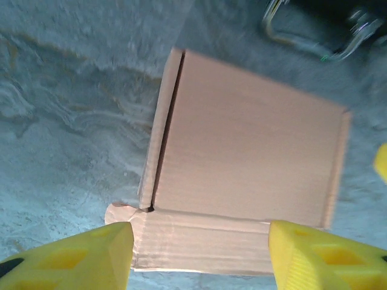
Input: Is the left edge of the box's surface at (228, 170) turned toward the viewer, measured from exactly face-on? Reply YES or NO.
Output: YES
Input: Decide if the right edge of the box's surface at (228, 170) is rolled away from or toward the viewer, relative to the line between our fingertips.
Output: away from the viewer
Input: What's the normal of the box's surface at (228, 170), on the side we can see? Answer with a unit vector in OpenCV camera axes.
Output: [0.32, 0.04, -0.95]
